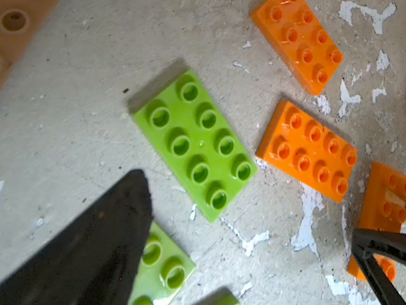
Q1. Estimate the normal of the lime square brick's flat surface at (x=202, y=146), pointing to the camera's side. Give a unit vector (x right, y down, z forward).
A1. [0.31, 0.16, -0.94]

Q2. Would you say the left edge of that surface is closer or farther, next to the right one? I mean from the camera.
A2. closer

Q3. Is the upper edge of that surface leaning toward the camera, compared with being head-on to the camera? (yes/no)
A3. yes

